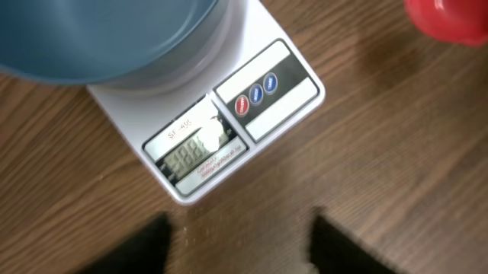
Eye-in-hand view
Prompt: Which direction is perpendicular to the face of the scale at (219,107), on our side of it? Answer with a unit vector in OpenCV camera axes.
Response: [0.03, 0.06, -1.00]

